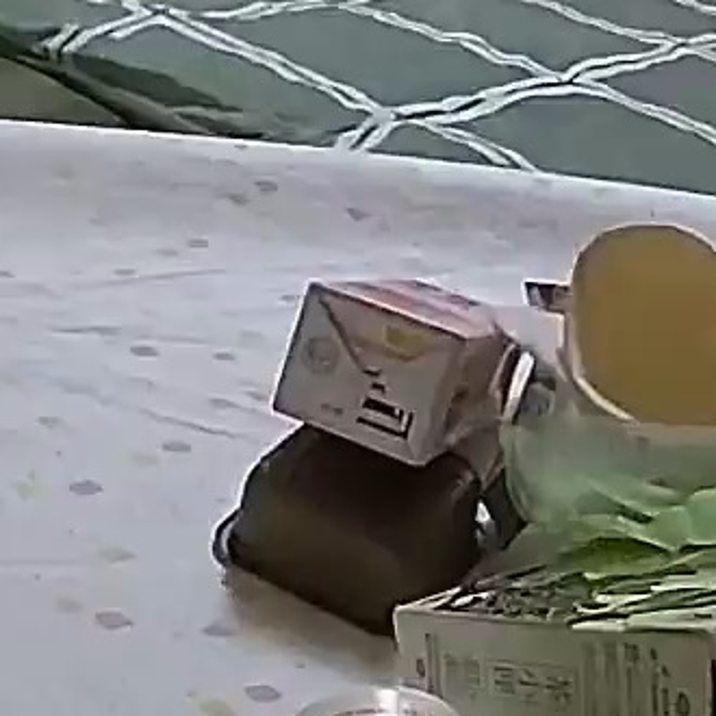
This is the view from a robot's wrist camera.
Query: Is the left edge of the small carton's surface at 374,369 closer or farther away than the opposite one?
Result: Farther away
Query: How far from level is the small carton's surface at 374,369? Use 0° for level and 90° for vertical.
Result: 64°
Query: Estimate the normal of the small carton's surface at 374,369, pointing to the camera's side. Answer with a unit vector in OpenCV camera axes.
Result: [-0.27, 0.03, -0.96]
